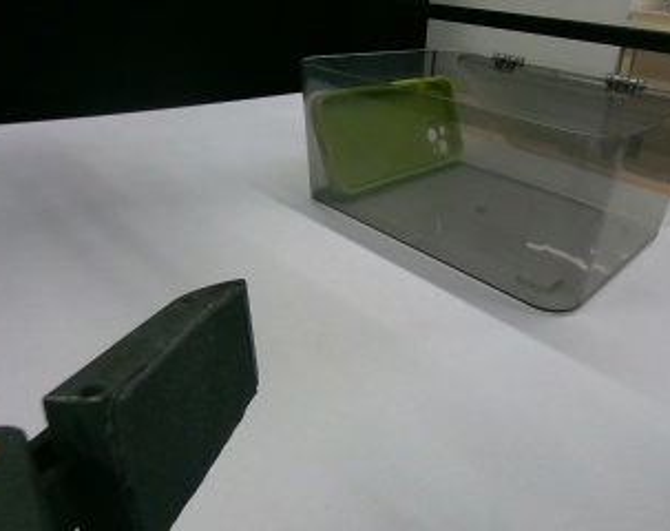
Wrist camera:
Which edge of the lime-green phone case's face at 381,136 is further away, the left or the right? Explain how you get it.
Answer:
Normal (right, down, forward): x=-0.78, y=0.36, z=-0.51
Result: Left
